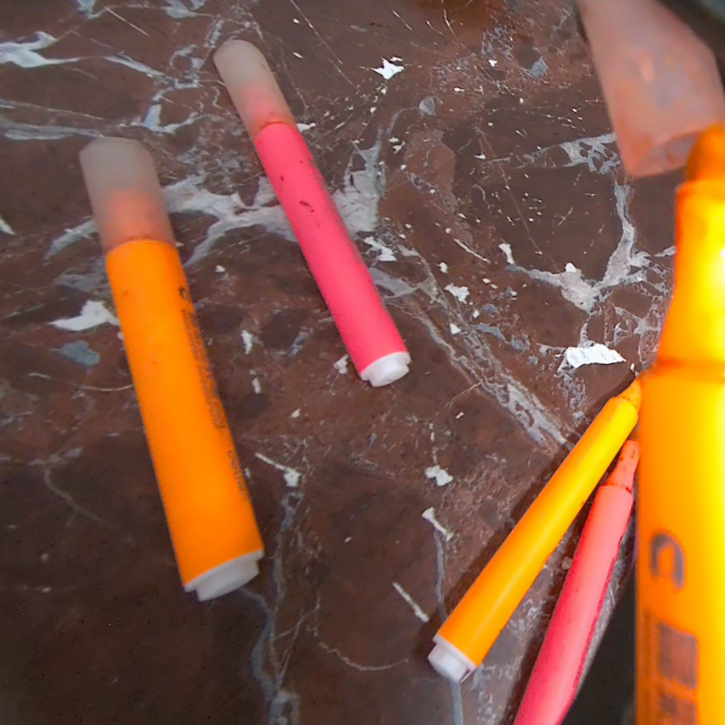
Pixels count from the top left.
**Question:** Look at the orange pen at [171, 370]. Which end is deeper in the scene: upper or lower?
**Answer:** Upper

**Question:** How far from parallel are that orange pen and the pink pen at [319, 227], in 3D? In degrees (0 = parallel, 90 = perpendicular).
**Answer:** 6 degrees

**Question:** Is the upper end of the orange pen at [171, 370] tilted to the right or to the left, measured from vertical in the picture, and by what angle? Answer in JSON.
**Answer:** {"direction": "left", "degrees": 14}

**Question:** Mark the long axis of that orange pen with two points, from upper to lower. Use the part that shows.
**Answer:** [114, 138] and [225, 593]

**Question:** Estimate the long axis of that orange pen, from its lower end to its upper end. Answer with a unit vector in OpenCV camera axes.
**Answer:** x=-0.30, y=-0.90, z=0.32

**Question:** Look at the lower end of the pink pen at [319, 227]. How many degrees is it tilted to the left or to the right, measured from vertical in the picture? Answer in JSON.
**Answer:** {"direction": "right", "degrees": 25}

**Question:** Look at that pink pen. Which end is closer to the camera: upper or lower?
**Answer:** Lower

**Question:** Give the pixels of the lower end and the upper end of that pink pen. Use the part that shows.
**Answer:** [391, 382] and [231, 39]

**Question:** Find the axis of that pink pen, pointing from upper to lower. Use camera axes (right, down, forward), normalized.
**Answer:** x=0.39, y=0.87, z=-0.30

